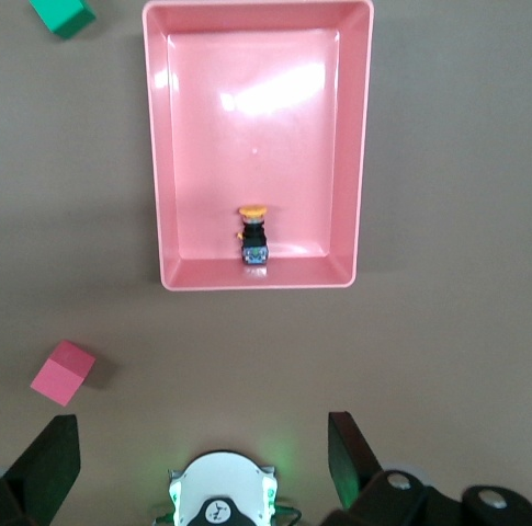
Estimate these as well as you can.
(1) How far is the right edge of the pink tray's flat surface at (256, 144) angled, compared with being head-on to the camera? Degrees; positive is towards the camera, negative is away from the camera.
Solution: -3
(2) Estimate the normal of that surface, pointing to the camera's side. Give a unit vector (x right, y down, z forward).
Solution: (0.08, 0.32, -0.95)
